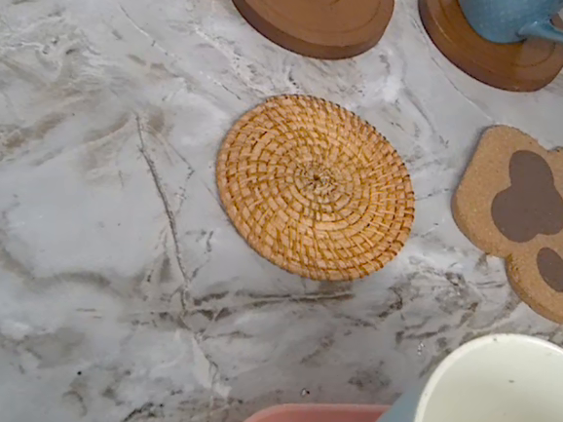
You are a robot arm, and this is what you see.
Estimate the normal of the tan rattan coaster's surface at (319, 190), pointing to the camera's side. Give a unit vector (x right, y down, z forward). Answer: x=0.26, y=-0.52, z=-0.82
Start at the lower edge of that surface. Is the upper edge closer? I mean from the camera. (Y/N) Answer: N
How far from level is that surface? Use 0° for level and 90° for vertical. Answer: 0 degrees
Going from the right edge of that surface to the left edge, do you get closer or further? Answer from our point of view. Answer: closer
